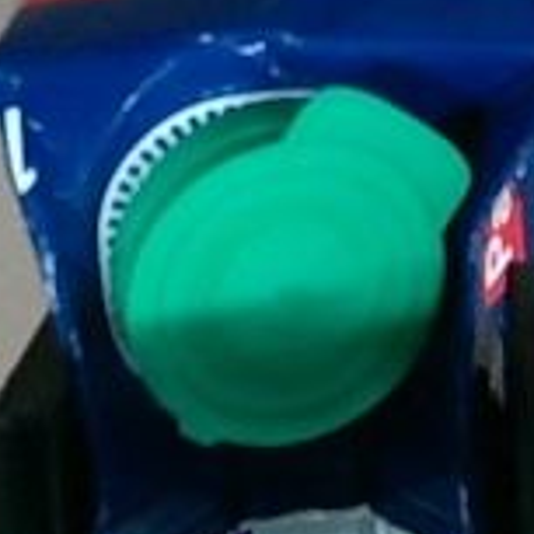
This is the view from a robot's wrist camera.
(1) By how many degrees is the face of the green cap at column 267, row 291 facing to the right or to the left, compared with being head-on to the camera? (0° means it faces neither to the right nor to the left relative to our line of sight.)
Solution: 0 deg
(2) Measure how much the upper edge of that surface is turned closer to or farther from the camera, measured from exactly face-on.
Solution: closer by 24 deg
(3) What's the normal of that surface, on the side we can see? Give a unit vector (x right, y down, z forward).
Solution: (0.00, 0.38, -0.92)
